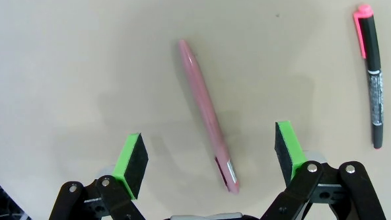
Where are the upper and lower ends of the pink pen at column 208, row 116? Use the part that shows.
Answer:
column 182, row 39 and column 235, row 193
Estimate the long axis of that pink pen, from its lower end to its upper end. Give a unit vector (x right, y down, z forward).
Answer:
[-0.30, -0.83, -0.48]
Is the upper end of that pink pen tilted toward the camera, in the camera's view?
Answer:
Yes.
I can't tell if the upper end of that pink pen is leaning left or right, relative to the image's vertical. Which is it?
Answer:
Left.
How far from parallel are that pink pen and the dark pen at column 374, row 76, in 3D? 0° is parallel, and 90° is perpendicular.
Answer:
9°.
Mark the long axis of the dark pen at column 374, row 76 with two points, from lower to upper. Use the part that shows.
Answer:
column 378, row 148 and column 361, row 5
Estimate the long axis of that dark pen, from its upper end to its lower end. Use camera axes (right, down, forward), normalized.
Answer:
[0.45, 0.77, 0.45]
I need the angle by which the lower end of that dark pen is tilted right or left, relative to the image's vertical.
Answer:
Right by 7°.
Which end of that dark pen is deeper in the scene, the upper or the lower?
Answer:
The lower end.
